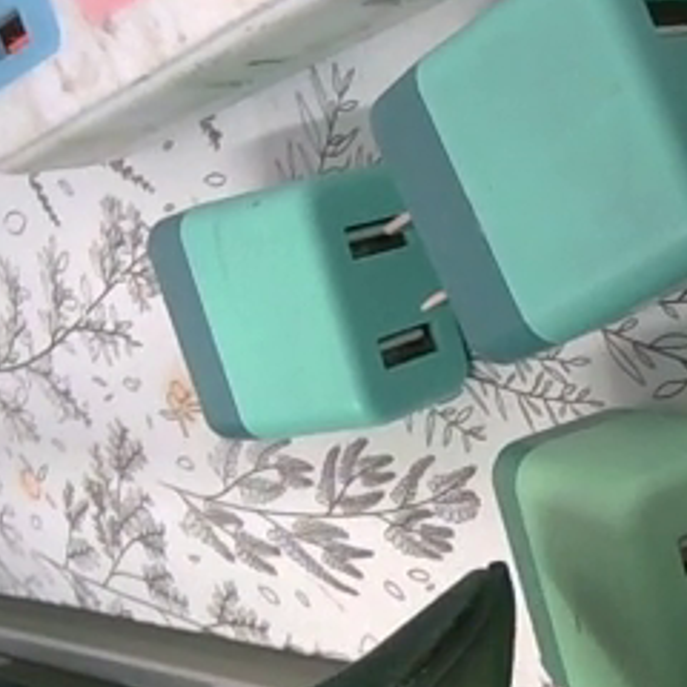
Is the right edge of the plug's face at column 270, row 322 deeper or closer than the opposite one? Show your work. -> Normal (right, down, forward): [-0.71, 0.26, -0.65]
Result: Closer.
